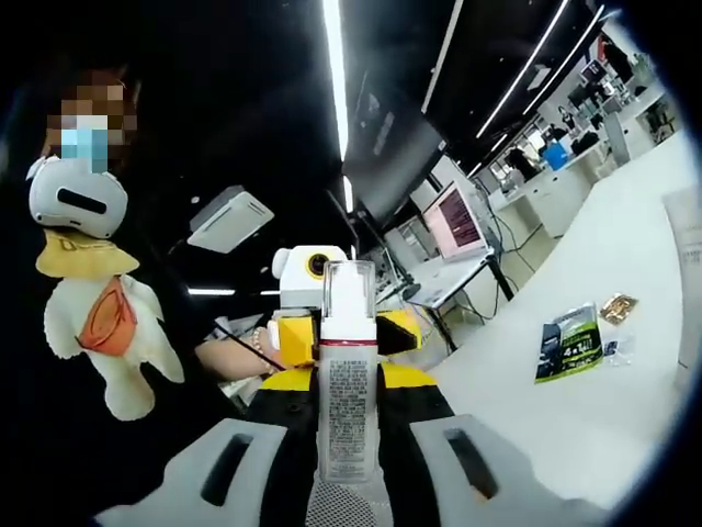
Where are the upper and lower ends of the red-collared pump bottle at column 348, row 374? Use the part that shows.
column 348, row 261 and column 347, row 483
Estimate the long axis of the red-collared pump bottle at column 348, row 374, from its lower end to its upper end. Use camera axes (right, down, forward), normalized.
[0.00, -0.94, 0.34]
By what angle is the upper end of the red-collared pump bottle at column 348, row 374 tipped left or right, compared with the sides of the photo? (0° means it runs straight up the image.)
0°.
